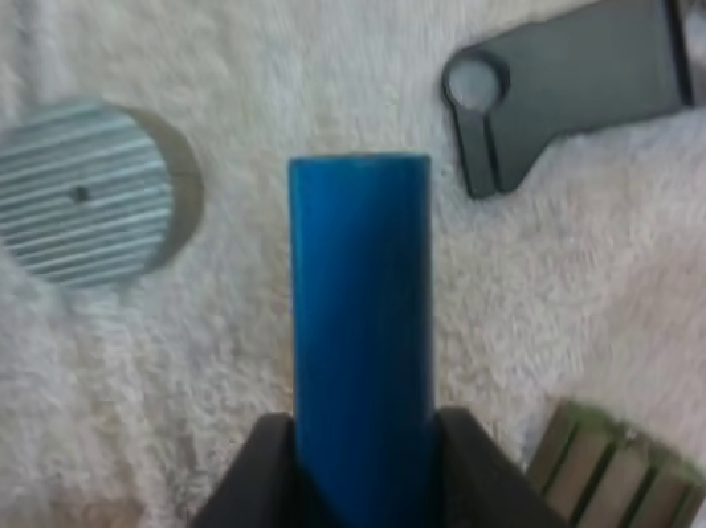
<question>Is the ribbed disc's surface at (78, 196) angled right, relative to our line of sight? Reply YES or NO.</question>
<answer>NO</answer>
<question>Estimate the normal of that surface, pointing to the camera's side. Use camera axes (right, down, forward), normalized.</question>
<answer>(-0.09, 0.17, -0.98)</answer>
